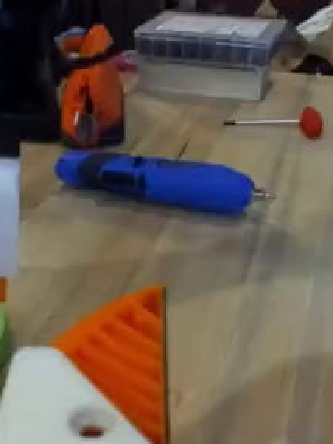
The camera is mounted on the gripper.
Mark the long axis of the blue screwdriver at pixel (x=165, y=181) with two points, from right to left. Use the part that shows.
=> (x=272, y=200) and (x=56, y=162)
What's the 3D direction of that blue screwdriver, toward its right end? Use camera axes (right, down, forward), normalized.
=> x=0.93, y=0.18, z=-0.33
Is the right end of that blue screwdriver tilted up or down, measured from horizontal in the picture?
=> down
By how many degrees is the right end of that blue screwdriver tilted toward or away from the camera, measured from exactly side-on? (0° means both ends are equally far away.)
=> 21 degrees toward the camera
